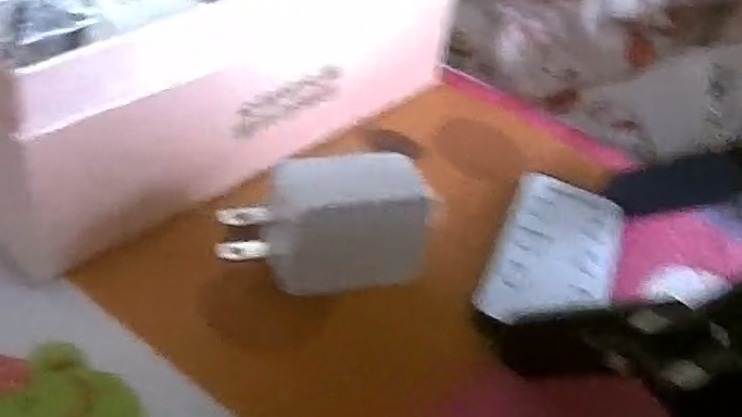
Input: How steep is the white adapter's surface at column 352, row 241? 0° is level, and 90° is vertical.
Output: 86 deg
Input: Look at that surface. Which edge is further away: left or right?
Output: the right edge
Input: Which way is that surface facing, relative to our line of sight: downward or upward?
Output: down
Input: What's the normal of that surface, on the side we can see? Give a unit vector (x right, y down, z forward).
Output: (0.42, 0.55, -0.72)
